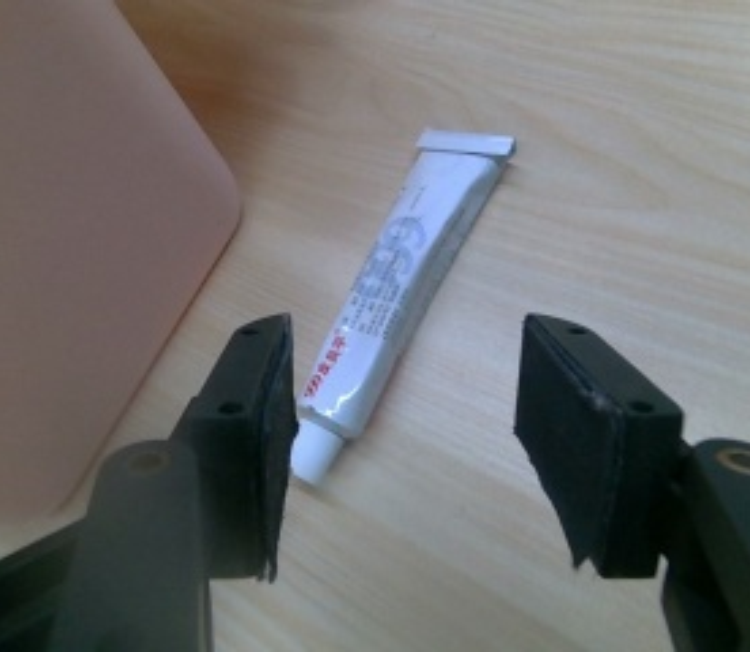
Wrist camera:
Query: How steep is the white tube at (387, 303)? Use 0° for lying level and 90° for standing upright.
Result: 5 deg
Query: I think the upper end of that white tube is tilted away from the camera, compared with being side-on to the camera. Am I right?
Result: yes
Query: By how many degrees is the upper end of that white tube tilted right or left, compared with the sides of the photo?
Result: right by 27 deg
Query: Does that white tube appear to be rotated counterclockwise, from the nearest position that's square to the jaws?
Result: no
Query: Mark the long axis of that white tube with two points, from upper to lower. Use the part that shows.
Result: (480, 122) and (297, 477)
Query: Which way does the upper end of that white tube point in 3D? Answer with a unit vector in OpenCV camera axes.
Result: [0.44, -0.85, 0.29]
